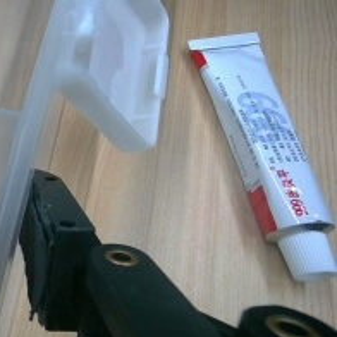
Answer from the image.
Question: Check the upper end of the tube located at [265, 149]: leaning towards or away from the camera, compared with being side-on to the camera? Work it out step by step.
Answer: Ends: upper [216, 27]; lower [317, 279]
Axis, lower to upper (right, down, forward): [-0.19, -0.83, 0.53]
Result: Away

